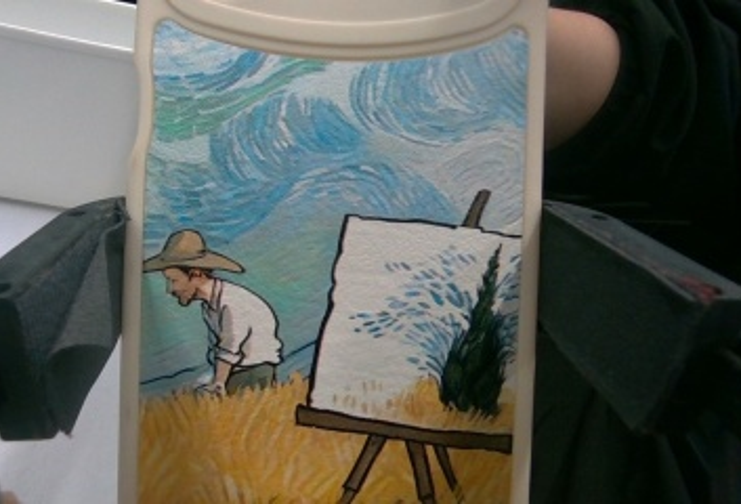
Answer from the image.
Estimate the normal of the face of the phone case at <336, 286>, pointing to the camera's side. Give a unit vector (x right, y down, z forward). [0.13, -0.08, -0.99]
